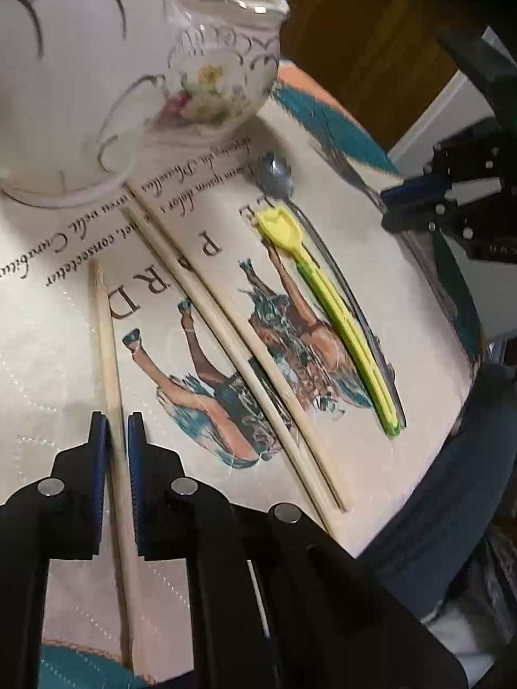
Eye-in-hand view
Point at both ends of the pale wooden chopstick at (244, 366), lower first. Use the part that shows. (336, 539) and (127, 203)
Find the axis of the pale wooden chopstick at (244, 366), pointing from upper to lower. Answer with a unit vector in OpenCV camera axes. [0.55, 0.83, 0.06]
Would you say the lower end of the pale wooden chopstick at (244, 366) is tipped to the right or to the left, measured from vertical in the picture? right
